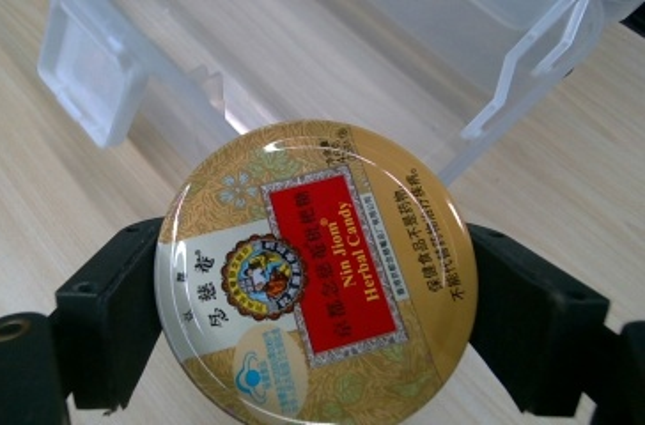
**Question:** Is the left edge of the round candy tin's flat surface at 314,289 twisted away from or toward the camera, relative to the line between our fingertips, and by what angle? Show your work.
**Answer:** Normal (right, down, forward): (0.14, -0.28, -0.95)
Line between the fingertips: (0.99, 0.01, 0.14)
Result: 0°.

